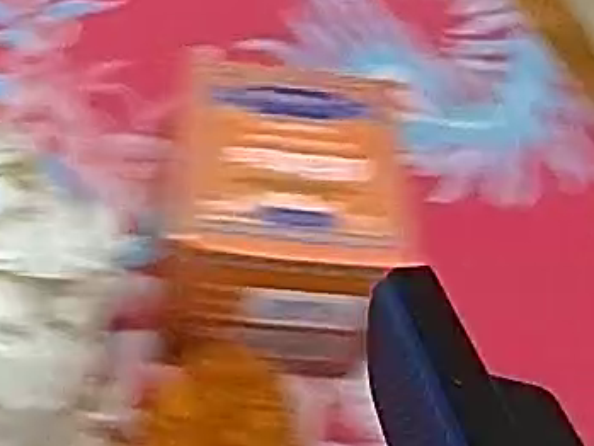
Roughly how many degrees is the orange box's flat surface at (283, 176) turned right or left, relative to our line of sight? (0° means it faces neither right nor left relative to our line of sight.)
12 deg right

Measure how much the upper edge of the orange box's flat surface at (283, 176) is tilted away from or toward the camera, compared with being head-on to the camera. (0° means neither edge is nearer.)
37 deg away from the camera

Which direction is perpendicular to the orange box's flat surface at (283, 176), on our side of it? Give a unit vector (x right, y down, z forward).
(0.18, -0.56, -0.81)

